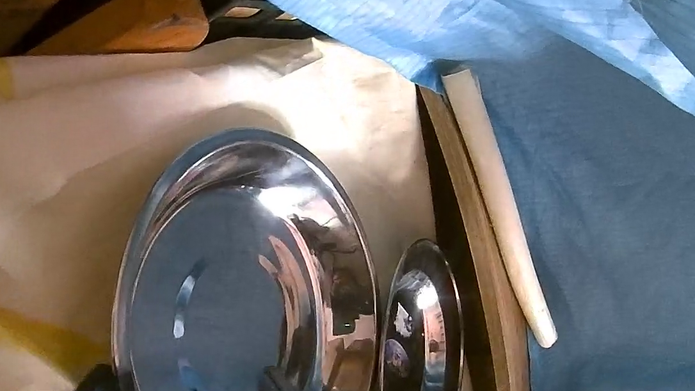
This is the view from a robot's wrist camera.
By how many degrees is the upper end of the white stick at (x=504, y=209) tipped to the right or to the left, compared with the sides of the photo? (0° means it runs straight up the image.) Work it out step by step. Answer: Ends: upper (x=449, y=74); lower (x=540, y=349)
Result: To the left by 18°
